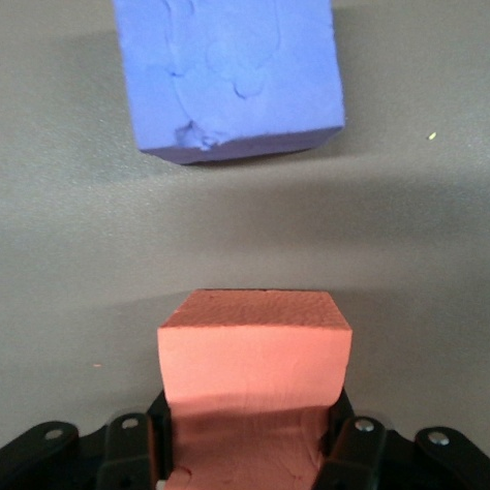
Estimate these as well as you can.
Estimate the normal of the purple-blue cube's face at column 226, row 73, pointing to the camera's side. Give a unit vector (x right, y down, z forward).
(-0.03, 0.12, -0.99)
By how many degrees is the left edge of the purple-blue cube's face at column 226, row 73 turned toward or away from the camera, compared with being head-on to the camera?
4° away.
